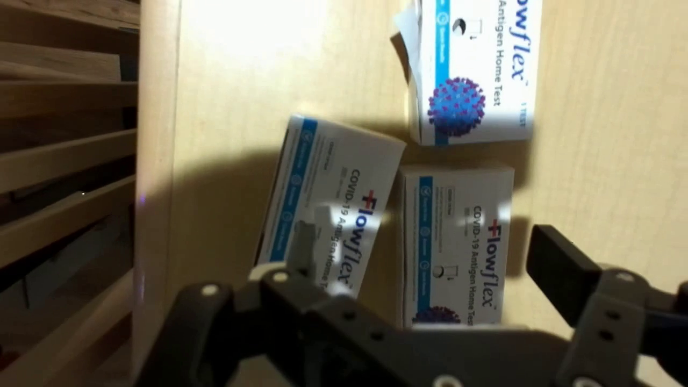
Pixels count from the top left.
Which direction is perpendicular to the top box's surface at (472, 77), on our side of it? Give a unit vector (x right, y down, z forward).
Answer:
x=0.04, y=0.23, z=-0.97
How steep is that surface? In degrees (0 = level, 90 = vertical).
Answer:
3 deg.
